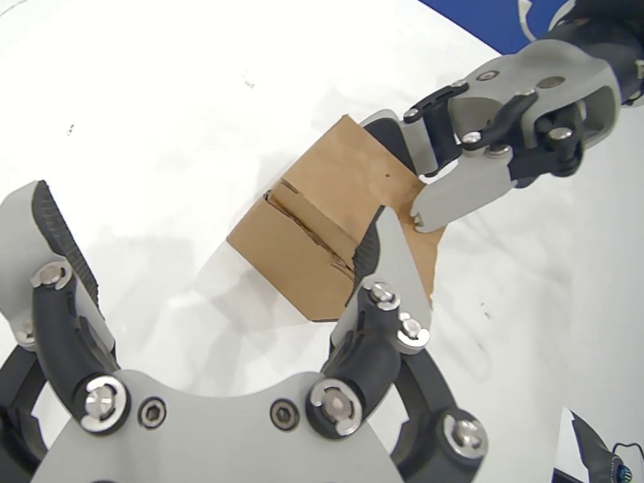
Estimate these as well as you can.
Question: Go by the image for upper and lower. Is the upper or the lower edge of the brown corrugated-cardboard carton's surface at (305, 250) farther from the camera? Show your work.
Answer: Normal (right, down, forward): x=-0.44, y=0.64, z=-0.63
Result: The lower edge.

